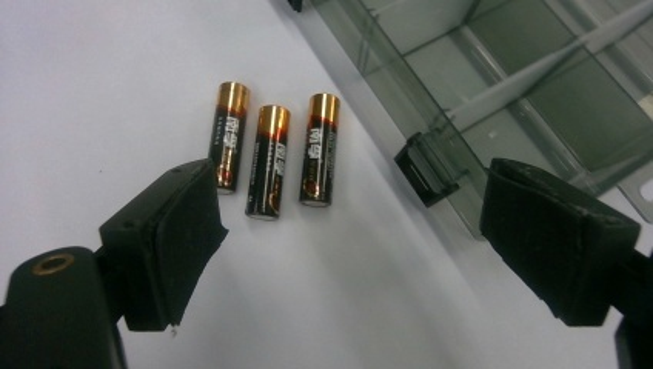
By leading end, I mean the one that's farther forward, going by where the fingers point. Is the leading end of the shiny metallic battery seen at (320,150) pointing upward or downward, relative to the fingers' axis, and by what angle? 62° up
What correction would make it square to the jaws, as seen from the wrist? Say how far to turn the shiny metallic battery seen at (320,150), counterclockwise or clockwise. turn it 5° CCW
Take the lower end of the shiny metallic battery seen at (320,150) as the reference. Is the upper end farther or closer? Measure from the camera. farther
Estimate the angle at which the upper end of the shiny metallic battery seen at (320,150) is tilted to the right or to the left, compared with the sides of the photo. 5° right
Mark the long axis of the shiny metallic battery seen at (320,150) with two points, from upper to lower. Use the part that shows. (324,93) and (315,206)
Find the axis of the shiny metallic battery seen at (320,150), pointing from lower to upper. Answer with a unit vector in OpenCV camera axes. [0.08, -0.98, 0.17]
